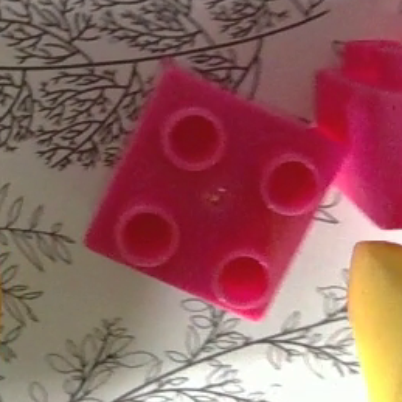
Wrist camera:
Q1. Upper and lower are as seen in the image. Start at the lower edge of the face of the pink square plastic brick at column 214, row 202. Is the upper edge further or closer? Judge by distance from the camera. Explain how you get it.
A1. Normal (right, down, forward): [0.10, 0.26, -0.96]
Result: Closer

